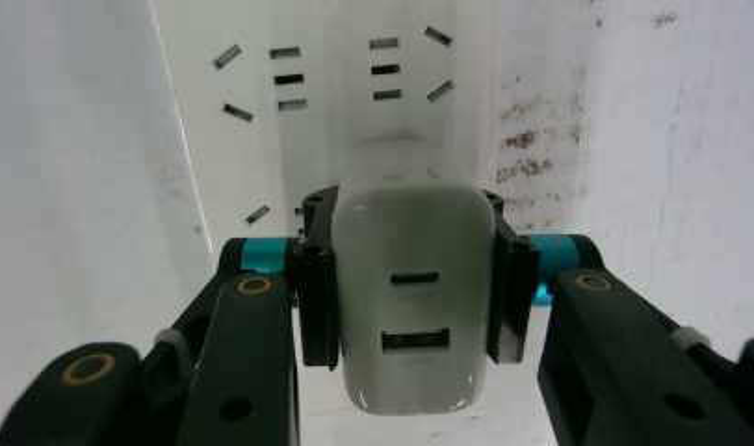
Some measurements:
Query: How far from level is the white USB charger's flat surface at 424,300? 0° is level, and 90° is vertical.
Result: 5°.
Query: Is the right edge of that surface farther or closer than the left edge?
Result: Farther.
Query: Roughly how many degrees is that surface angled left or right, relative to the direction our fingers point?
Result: Right by 3°.
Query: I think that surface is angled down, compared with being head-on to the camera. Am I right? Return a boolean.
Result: True
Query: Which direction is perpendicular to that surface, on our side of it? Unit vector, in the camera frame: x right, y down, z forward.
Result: x=0.09, y=0.27, z=-0.96
